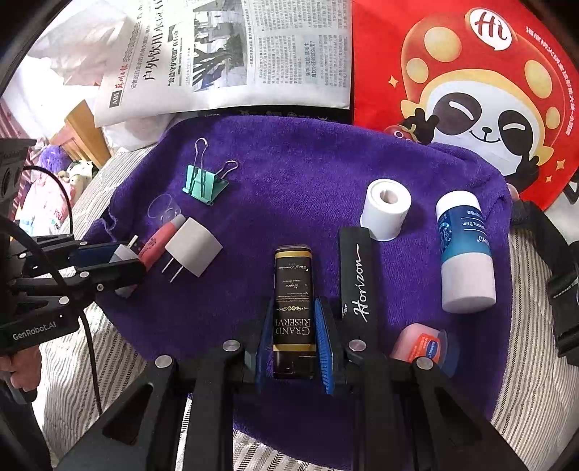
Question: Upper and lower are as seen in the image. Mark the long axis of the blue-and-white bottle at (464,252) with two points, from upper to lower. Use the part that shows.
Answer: (453,191) and (466,313)

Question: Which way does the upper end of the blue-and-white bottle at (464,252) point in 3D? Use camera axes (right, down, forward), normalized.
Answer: (0.28, -0.83, 0.48)

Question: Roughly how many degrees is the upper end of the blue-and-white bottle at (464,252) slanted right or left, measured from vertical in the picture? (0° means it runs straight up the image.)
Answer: 6 degrees left

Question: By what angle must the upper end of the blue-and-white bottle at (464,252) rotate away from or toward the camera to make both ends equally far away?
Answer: turn it 31 degrees toward the camera

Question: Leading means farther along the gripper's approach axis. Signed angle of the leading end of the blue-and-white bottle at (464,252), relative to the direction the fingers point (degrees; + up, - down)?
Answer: 47

